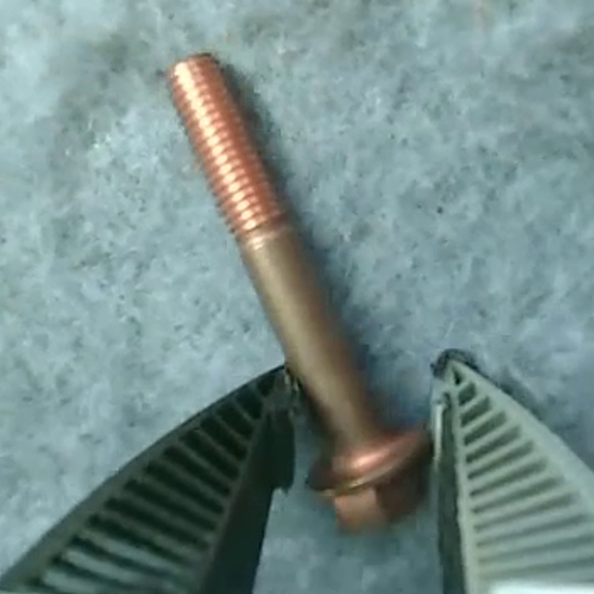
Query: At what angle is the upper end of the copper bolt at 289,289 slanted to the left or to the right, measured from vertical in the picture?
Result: 24° left
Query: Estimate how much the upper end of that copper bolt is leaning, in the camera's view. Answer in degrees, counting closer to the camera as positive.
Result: 3
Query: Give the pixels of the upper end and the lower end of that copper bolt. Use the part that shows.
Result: 185,59 and 394,519
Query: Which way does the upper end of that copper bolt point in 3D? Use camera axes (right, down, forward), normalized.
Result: (-0.41, -0.91, -0.06)
